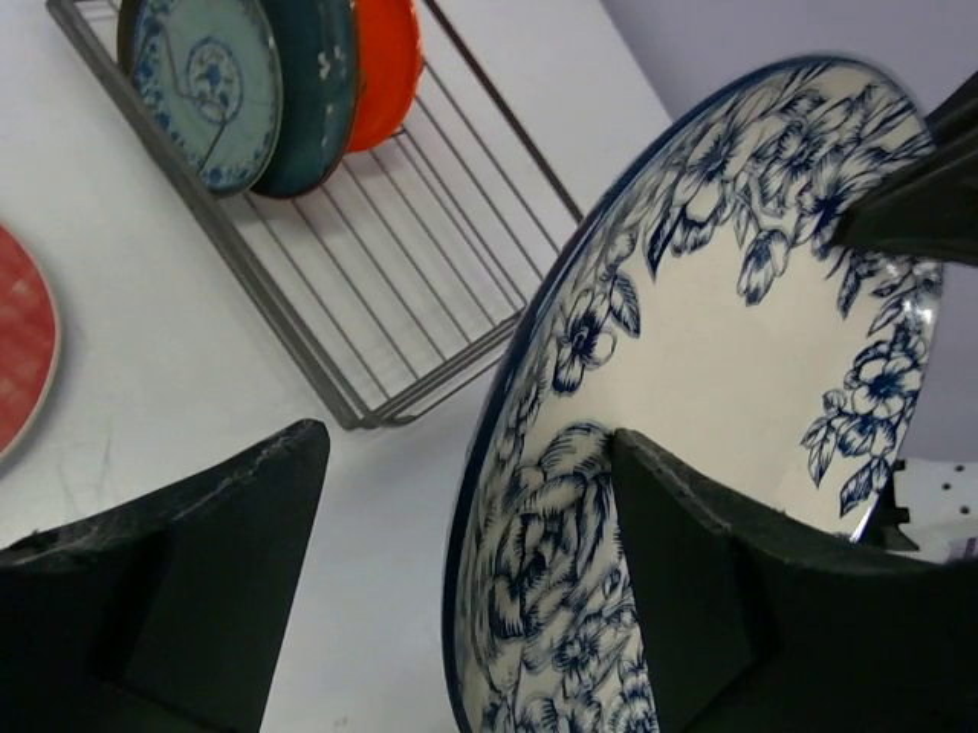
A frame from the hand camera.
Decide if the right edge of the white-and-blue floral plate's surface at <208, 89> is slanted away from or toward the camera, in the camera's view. toward
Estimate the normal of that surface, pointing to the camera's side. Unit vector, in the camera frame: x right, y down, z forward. [-0.36, 0.38, -0.85]
